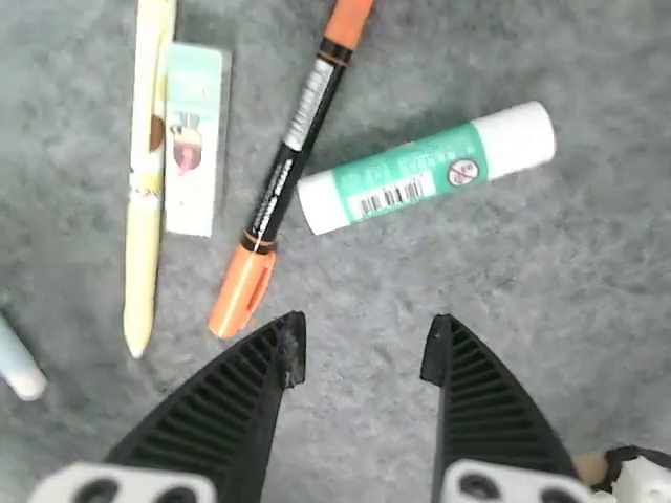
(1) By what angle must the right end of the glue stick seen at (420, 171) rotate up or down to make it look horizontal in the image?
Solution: turn it 18° down
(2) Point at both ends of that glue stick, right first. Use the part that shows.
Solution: (553, 127) and (302, 210)
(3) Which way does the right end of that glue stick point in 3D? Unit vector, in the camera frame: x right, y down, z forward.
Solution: x=0.95, y=-0.30, z=-0.14
